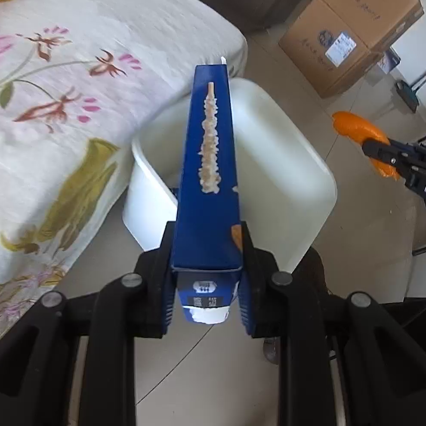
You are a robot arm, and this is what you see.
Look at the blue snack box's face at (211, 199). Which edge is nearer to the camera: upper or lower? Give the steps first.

Normal (right, down, forward): (0.04, -0.54, -0.84)
Result: Lower.

